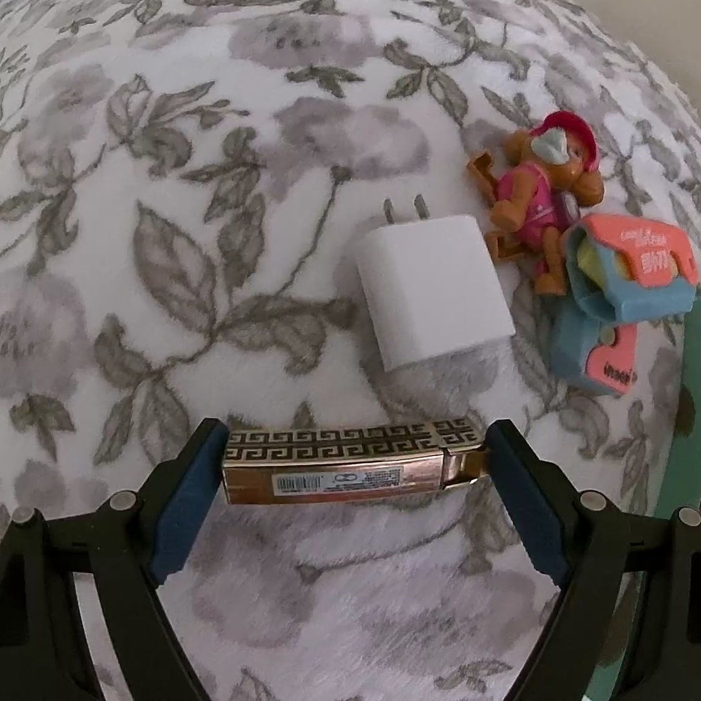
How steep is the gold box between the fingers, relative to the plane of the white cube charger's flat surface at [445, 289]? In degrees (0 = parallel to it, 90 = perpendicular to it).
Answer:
0°
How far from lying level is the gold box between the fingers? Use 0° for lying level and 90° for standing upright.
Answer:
0°
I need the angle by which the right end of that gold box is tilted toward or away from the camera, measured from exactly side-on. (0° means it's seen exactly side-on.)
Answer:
8° away from the camera
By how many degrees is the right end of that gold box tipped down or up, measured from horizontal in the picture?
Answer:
5° up
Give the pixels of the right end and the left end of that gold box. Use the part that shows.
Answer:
[485, 447] and [222, 470]
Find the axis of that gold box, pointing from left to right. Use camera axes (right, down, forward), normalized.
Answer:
(0.99, -0.05, 0.13)
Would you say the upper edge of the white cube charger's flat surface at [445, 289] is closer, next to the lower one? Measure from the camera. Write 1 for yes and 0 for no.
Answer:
0
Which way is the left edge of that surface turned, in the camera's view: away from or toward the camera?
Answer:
toward the camera
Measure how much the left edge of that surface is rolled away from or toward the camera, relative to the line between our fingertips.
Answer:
6° toward the camera
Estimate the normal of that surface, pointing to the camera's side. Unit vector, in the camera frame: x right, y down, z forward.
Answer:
(0.11, -0.14, -0.98)
